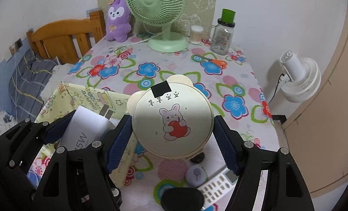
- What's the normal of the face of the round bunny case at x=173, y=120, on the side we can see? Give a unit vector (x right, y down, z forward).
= x=-0.01, y=-0.34, z=-0.94
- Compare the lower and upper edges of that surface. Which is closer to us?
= Lower
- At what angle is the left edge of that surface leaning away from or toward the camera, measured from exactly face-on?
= Away by 1°
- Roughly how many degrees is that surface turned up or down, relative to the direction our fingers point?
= Up by 44°
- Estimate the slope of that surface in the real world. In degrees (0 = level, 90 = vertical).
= 17°
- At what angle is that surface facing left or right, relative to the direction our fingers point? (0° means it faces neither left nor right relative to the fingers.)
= Left by 2°
